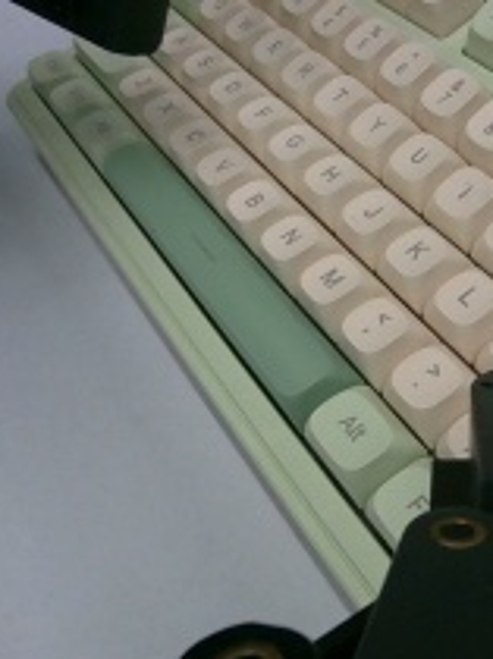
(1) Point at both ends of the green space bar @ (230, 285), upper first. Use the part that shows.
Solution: (120, 147) and (327, 406)
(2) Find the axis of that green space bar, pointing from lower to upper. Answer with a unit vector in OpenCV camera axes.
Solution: [-0.43, -0.58, 0.69]
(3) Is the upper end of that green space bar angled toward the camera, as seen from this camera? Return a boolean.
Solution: False
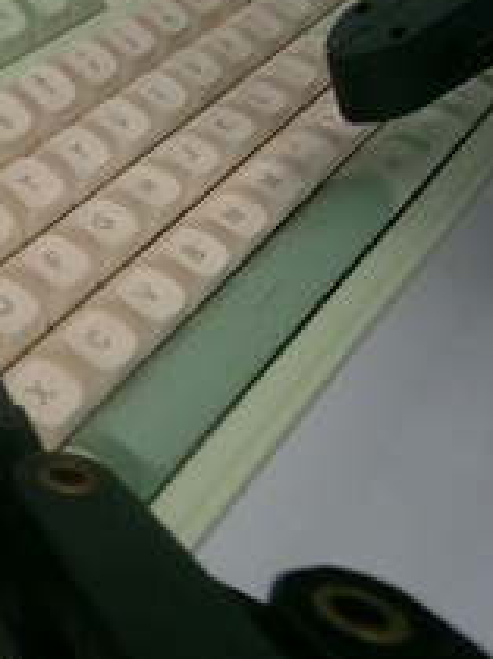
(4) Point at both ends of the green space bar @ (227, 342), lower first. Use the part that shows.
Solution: (101, 477) and (375, 183)
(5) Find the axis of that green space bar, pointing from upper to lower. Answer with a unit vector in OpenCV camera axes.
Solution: [-0.43, 0.54, -0.73]
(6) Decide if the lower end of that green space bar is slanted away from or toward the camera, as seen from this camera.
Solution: Toward
